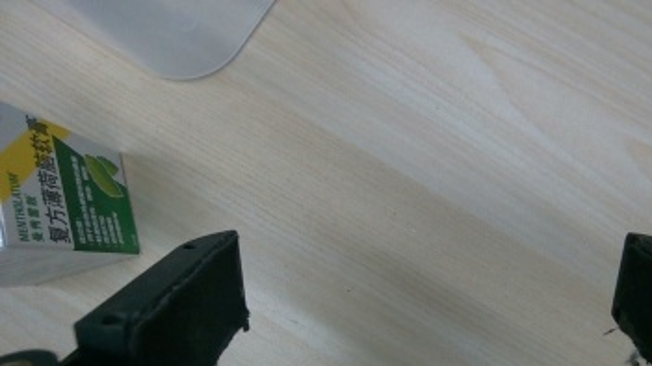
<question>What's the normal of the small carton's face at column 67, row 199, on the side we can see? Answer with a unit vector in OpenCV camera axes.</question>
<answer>[0.97, -0.25, -0.05]</answer>
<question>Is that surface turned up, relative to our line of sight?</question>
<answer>Yes</answer>
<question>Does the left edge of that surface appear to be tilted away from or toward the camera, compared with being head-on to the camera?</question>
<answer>Toward the camera</answer>
